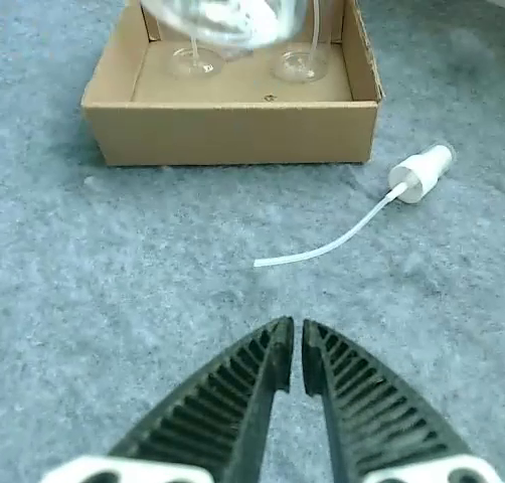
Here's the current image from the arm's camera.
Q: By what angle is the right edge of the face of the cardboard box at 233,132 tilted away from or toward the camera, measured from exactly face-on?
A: 4° toward
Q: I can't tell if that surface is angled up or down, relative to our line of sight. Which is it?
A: down
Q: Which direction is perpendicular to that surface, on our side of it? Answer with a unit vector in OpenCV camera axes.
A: (-0.01, 0.81, -0.59)
